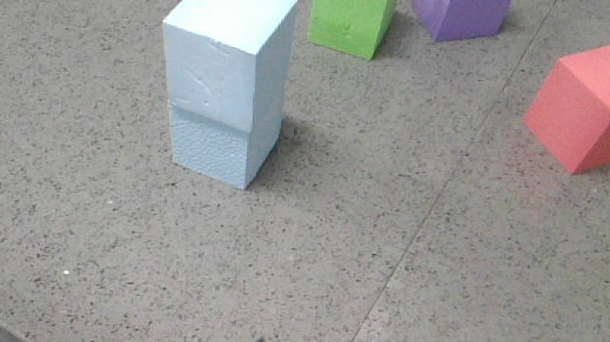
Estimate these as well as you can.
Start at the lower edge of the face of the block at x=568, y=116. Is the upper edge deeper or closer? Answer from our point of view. closer
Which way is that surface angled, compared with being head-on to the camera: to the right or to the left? left
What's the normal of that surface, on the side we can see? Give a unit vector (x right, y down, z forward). x=-0.90, y=0.25, z=-0.36
